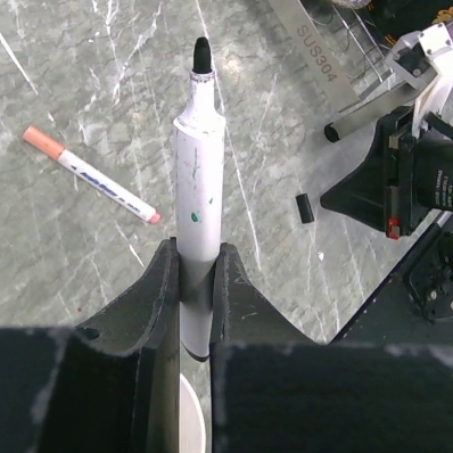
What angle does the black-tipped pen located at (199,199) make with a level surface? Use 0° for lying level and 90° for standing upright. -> 43°.
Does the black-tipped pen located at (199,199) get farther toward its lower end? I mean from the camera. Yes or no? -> Yes.
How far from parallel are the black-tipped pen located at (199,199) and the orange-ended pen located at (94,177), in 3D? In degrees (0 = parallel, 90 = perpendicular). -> 52°.
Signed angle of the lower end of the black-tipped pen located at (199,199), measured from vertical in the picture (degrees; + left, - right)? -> 1
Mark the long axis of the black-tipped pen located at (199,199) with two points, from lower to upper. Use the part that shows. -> (196,360) and (202,38)
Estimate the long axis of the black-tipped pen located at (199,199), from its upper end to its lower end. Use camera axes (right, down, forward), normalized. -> (-0.05, 0.80, 0.59)
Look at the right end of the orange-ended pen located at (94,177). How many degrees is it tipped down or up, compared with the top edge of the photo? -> 34° down.
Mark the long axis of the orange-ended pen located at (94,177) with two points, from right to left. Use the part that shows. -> (158,221) and (25,131)
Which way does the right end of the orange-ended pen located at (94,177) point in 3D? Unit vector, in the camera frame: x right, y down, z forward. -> (0.76, 0.54, 0.36)
